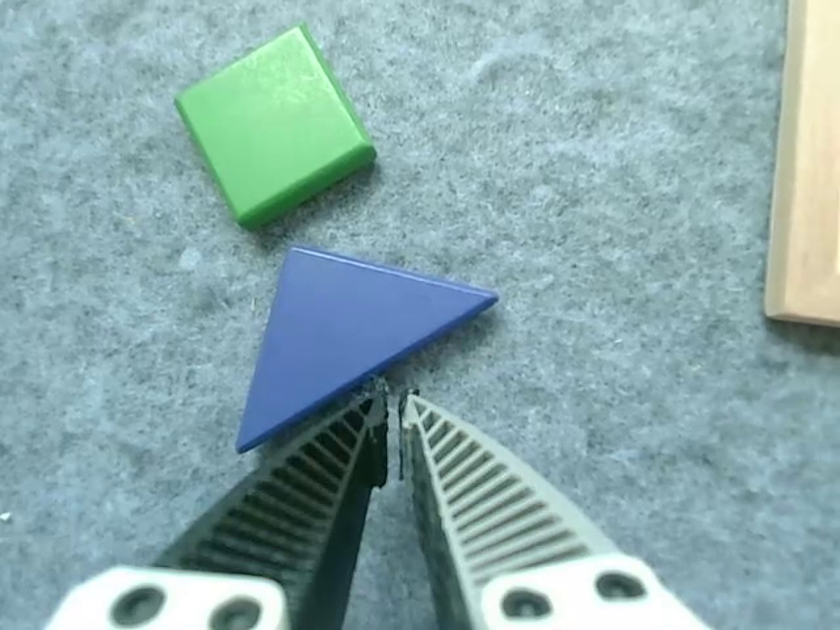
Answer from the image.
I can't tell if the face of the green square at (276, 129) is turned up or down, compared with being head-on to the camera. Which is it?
up
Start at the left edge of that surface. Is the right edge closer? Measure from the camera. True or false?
true
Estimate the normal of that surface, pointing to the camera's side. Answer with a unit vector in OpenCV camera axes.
x=-0.09, y=-0.11, z=-0.99
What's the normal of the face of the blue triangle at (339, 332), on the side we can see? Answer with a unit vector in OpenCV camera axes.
x=-0.09, y=-0.11, z=-0.99
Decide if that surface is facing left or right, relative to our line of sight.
left
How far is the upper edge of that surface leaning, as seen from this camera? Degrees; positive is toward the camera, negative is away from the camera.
-5
